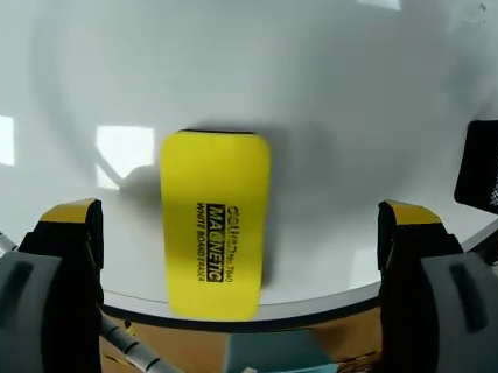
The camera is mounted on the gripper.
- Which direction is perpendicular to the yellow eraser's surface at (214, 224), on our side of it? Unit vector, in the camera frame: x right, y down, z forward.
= (0.09, 0.25, -0.96)
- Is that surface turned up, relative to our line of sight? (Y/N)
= N
